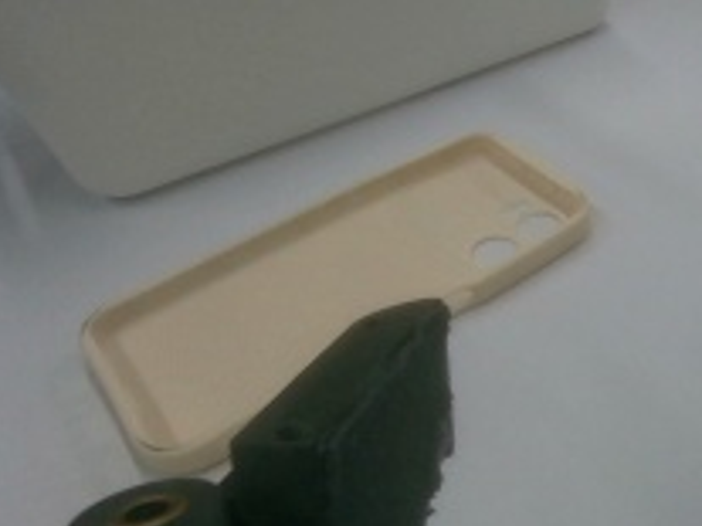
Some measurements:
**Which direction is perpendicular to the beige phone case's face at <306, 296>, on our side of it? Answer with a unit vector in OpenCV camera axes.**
x=-0.26, y=-0.72, z=-0.64

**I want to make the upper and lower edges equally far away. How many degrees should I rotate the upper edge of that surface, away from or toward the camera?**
turn it toward the camera by 47°

